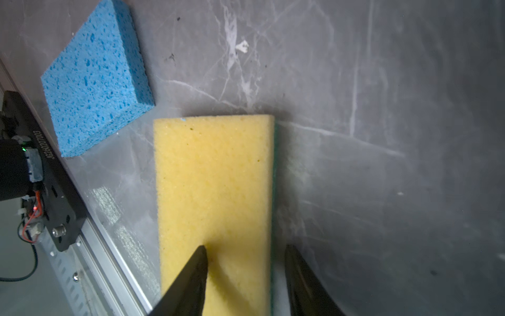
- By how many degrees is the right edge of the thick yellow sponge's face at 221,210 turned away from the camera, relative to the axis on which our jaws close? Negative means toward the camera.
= -24
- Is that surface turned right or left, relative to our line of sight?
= Left
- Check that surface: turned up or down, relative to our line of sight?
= Down
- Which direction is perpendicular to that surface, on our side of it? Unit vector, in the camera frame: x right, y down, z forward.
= x=-0.36, y=0.11, z=-0.93
